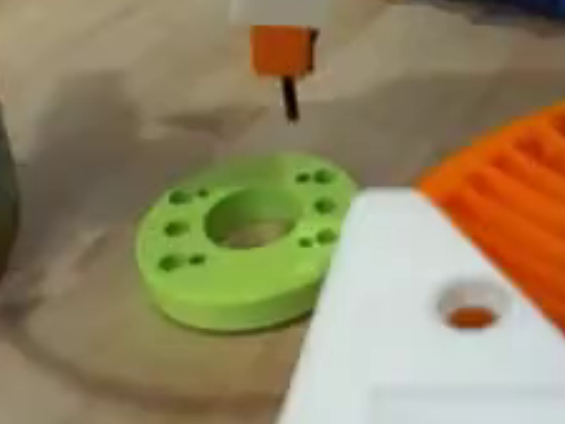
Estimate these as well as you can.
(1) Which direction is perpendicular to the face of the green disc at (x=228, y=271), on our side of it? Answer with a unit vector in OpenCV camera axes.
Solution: x=-0.16, y=-0.73, z=-0.66
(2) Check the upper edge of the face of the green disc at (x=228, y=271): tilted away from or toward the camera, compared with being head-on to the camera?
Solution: away from the camera
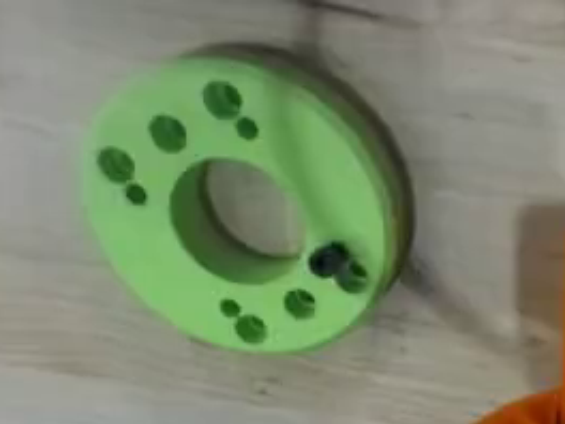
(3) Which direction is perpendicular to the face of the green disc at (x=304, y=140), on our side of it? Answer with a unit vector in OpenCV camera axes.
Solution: x=-0.34, y=0.34, z=-0.88
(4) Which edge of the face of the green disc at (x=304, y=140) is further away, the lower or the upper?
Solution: the lower edge
